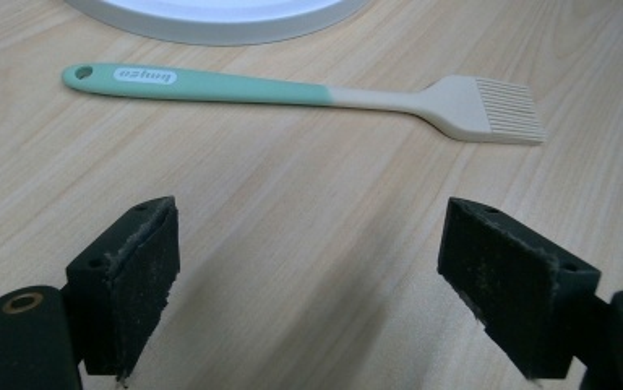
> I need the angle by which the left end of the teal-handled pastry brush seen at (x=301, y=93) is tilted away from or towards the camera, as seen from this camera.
10° towards the camera
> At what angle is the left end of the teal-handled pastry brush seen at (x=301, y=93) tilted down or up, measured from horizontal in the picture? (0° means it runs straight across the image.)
5° up
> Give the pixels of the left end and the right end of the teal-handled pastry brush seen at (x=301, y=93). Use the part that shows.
(x=61, y=74) and (x=551, y=116)
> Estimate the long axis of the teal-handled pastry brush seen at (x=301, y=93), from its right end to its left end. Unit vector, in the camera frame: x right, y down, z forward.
x=-0.98, y=-0.06, z=-0.17
